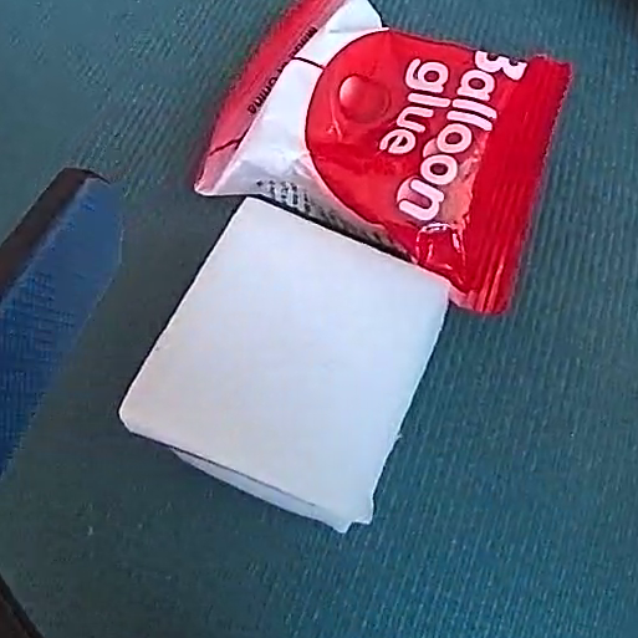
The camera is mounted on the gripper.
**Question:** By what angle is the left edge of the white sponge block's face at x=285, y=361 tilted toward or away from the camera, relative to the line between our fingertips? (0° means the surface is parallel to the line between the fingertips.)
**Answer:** 7° toward the camera

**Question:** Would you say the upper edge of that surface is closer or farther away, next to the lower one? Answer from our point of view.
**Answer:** farther away

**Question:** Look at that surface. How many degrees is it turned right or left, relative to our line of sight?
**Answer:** 2° left

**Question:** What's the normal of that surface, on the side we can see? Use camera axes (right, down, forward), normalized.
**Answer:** (0.00, -0.26, -0.97)

